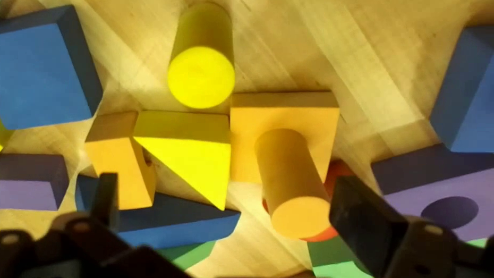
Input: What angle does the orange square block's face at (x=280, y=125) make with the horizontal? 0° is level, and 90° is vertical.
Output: 2°.
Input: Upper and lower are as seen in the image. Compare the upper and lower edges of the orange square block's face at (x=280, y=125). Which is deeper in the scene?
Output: The lower edge.
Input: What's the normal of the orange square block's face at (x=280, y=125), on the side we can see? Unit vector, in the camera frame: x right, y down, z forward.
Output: x=0.02, y=0.58, z=-0.81
